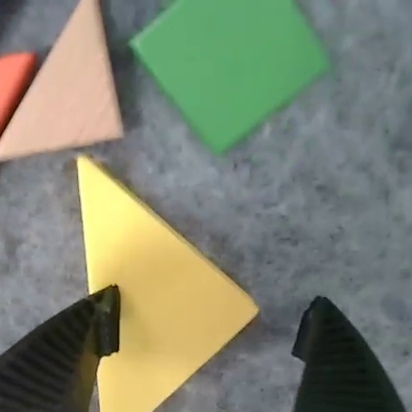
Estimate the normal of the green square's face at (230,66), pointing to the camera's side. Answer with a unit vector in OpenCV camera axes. [0.17, 0.28, -0.94]
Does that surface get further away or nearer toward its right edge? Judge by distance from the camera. Further away.
